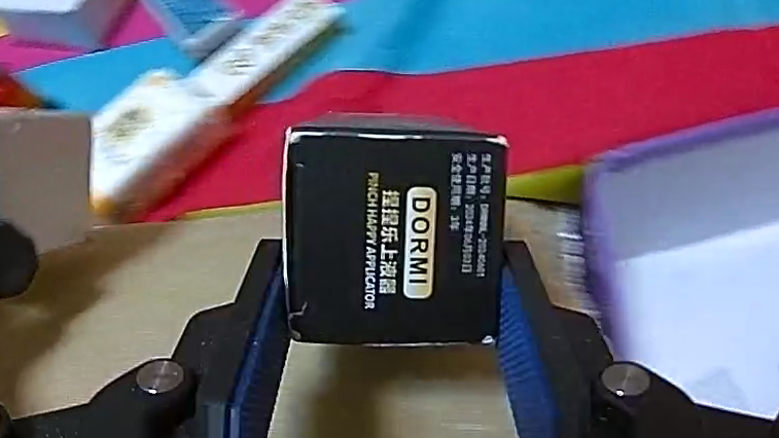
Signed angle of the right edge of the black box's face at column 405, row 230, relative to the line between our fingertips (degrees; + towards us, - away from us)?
2
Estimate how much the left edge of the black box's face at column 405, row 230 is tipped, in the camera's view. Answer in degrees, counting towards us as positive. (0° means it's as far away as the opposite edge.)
0
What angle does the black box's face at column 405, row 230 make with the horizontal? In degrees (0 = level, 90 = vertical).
37 deg
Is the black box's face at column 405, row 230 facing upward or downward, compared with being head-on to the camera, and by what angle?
8 deg down
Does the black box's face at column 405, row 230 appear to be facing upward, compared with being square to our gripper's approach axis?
yes
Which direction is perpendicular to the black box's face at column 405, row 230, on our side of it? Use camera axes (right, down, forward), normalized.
x=-0.03, y=0.12, z=-0.99
